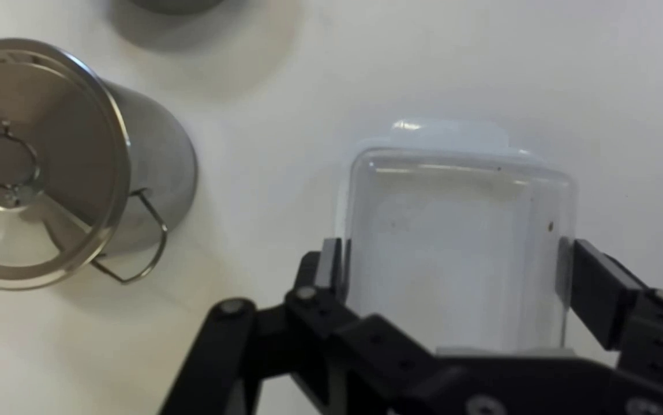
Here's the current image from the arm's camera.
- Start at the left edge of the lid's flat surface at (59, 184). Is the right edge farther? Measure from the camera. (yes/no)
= No
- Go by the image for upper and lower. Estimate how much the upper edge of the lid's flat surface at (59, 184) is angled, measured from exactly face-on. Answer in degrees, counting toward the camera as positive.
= -3
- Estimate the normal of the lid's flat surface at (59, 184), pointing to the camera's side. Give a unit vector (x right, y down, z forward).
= [-0.14, 0.00, -0.99]
